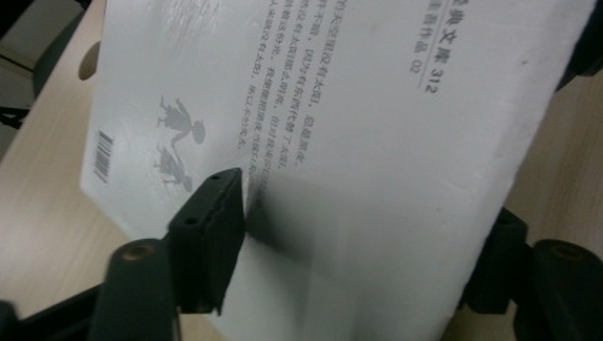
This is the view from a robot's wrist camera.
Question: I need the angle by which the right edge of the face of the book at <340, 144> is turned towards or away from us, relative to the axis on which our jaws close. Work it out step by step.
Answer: Normal (right, down, forward): x=-0.54, y=-0.04, z=-0.84
Line between the fingertips: x=1.00, y=0.00, z=0.00
Result: towards by 33°

